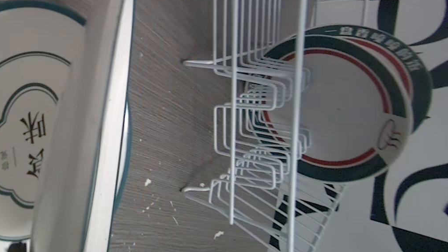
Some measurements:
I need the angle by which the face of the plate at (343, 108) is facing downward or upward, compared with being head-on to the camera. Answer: 6° downward
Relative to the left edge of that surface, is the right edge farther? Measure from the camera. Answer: No
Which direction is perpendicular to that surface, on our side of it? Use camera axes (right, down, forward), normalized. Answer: [-0.64, 0.12, -0.76]
